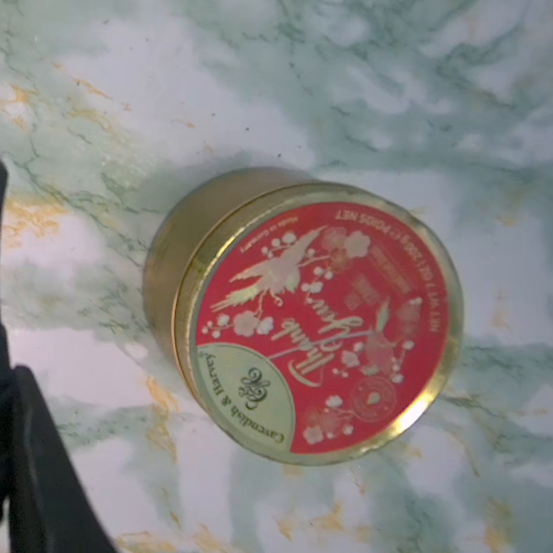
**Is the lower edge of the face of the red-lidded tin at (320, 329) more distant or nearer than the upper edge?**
More distant

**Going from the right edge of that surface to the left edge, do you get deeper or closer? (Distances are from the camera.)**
Closer

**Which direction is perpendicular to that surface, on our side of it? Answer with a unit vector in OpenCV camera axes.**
x=0.55, y=0.35, z=-0.76

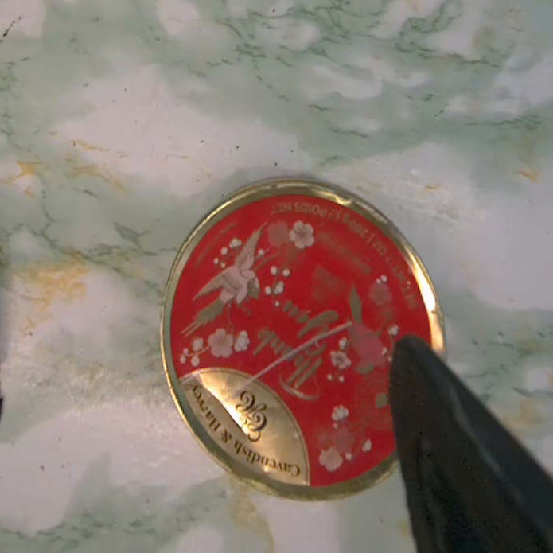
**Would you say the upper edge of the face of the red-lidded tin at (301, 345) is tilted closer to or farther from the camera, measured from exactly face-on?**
Closer to the camera

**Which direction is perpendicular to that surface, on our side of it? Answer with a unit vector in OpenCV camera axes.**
x=0.04, y=0.21, z=-0.98

